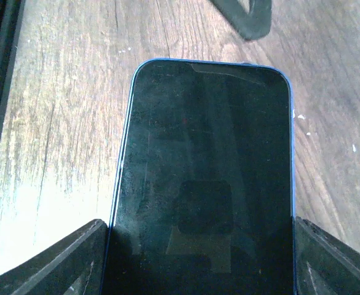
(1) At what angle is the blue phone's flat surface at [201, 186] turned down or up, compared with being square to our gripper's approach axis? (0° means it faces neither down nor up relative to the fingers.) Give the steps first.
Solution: Normal (right, down, forward): [-0.02, -0.25, -0.97]
Fingers: [0.07, -0.42, 0.90]
Result: 39 degrees up.
